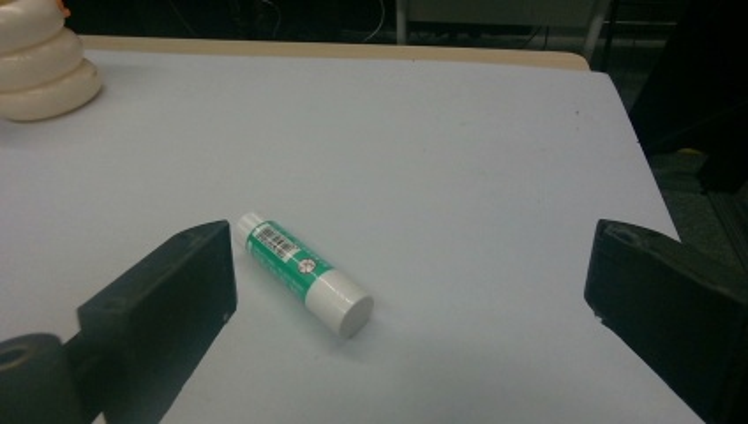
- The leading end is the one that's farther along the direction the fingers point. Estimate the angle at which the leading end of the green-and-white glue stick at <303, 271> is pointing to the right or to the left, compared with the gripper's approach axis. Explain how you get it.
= Ends: left <240, 218>; right <365, 323>
Axis, right to left (right, down, forward): (-0.74, -0.47, 0.49)
Fingers: (-0.01, -0.31, 0.95)
Result: To the left by 50°
